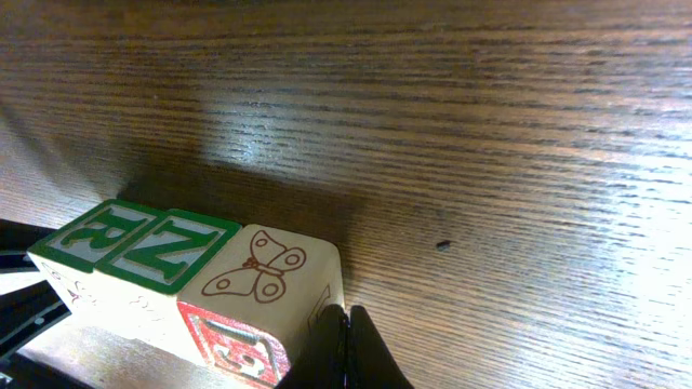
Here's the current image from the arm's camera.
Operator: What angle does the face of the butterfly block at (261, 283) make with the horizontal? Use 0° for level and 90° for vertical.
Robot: 87°
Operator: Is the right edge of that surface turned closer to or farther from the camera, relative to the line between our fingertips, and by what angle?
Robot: 3° closer to the camera
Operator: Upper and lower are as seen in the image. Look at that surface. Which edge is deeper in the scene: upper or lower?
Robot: the upper edge
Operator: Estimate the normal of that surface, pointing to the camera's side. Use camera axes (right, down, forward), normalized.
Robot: x=-0.05, y=-0.80, z=-0.60
